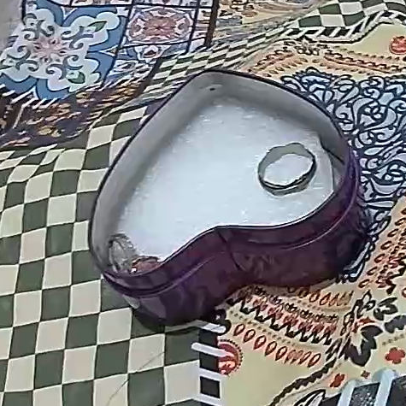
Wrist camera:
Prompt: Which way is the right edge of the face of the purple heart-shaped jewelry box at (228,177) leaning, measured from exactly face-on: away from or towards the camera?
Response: Towards the camera.

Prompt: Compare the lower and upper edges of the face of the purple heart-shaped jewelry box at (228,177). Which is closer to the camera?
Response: The lower edge.

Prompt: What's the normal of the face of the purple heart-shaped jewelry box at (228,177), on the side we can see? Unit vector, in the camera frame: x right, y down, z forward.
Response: x=-0.38, y=-0.65, z=-0.66

